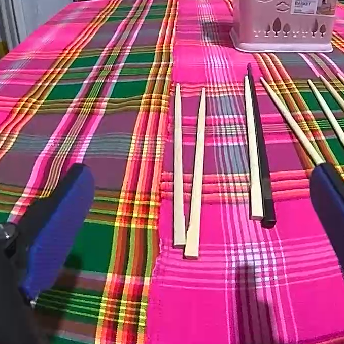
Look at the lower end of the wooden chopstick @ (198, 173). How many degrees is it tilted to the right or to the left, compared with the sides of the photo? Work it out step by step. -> Ends: lower (192, 257); upper (203, 88)
Result: 4 deg to the left.
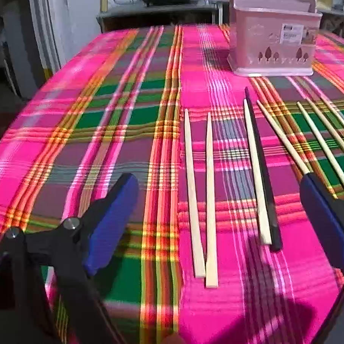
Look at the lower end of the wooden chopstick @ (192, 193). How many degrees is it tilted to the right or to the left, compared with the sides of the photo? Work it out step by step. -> Ends: lower (200, 277); upper (186, 108)
Result: 5 deg to the right.
